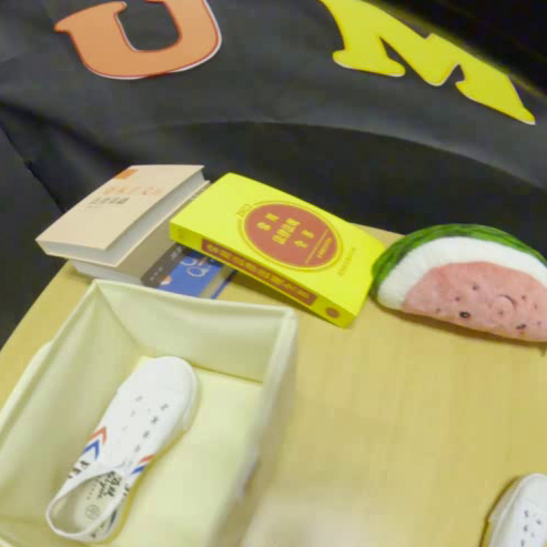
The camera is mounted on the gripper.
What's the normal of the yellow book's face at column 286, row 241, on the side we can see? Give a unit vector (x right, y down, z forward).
x=0.27, y=-0.57, z=-0.77
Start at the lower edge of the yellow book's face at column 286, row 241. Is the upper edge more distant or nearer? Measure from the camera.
More distant.
